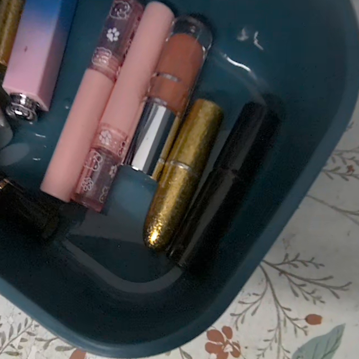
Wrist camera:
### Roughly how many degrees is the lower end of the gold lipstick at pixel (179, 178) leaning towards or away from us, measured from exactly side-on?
towards by 13 degrees

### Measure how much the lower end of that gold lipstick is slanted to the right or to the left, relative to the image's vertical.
left by 23 degrees

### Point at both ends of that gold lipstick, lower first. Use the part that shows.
(150, 248) and (211, 101)

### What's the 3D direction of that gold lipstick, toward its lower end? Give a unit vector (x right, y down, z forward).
x=-0.40, y=0.89, z=-0.21

